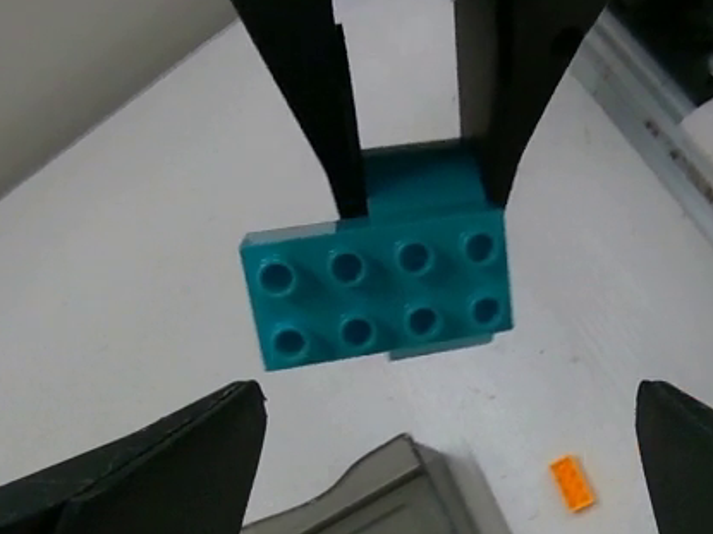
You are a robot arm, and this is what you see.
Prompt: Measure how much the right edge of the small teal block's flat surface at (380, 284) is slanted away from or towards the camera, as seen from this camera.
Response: 4° away from the camera

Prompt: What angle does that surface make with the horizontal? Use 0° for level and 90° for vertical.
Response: 44°

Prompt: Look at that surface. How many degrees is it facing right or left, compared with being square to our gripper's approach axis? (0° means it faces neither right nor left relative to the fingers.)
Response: 14° right

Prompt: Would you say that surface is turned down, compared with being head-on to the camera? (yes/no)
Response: yes

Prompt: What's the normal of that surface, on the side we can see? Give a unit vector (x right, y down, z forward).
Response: x=0.04, y=0.19, z=-0.98

